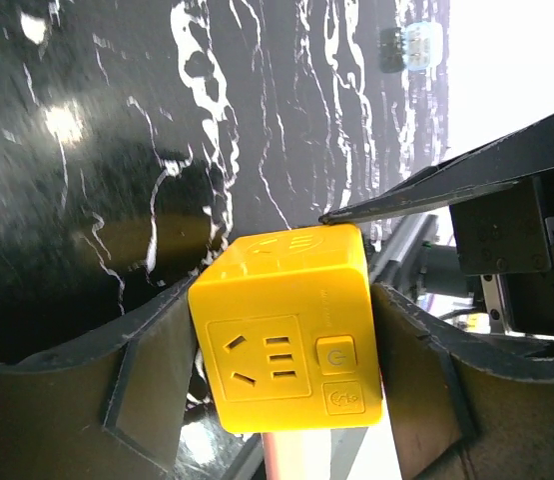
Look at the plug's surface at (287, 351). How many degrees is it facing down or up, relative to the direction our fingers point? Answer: 36 degrees up
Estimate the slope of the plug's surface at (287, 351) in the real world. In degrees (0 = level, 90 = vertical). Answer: 66 degrees
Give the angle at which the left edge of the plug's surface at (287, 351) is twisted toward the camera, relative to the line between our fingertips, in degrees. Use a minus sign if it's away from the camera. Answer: -6
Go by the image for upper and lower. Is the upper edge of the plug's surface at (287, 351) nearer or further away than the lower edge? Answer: Nearer
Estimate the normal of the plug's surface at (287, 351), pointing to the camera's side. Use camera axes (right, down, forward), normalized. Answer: [-0.15, 0.22, -0.96]
